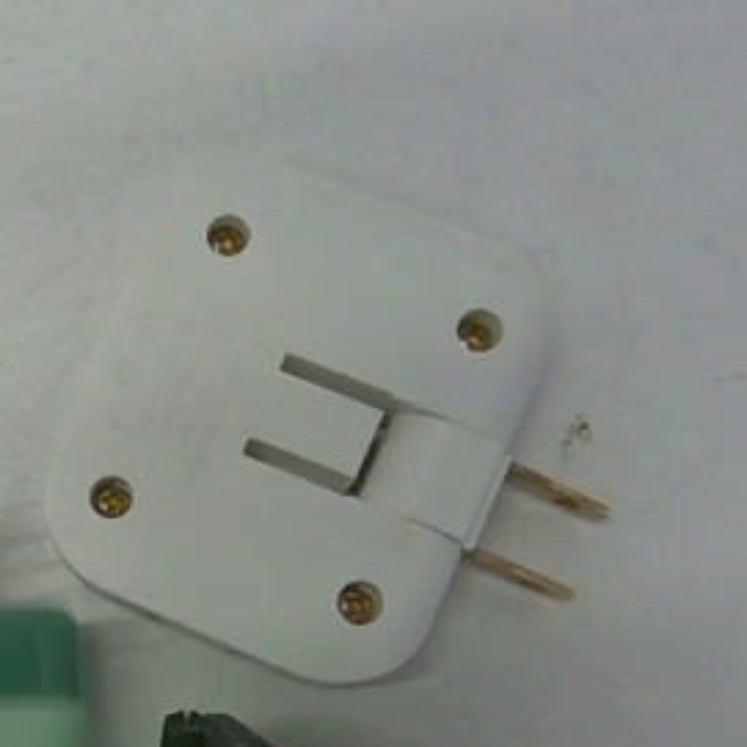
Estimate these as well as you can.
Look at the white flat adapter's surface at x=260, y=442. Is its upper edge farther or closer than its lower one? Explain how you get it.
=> Normal (right, down, forward): (0.17, -0.27, -0.95)
Result: Farther
